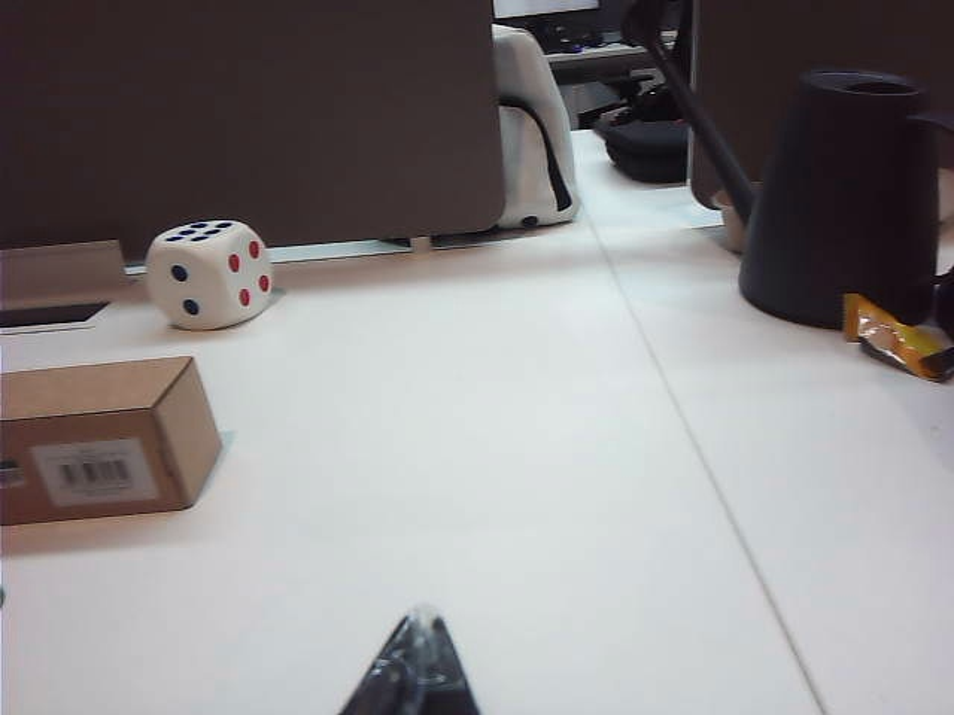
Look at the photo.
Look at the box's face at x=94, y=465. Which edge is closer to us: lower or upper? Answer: The upper edge
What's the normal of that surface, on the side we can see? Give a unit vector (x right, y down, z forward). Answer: x=0.02, y=0.41, z=-0.91
